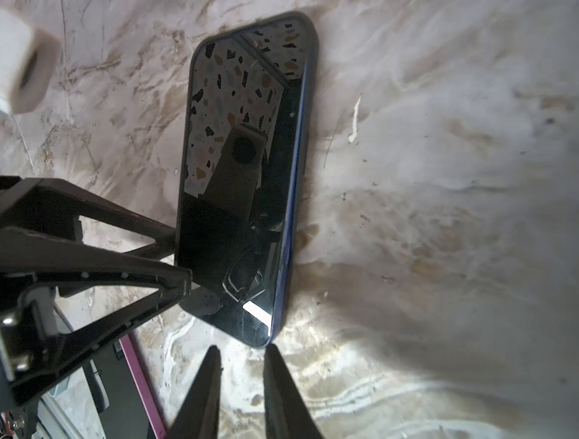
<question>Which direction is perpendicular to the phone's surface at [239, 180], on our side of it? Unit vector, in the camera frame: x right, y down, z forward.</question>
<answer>x=-0.28, y=0.05, z=-0.96</answer>
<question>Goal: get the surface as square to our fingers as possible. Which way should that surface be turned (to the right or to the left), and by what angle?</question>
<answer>Turn it 29 degrees right.</answer>
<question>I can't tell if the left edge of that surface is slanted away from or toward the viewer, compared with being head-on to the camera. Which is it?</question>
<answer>Away.</answer>
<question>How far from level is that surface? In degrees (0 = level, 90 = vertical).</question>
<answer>3 degrees.</answer>
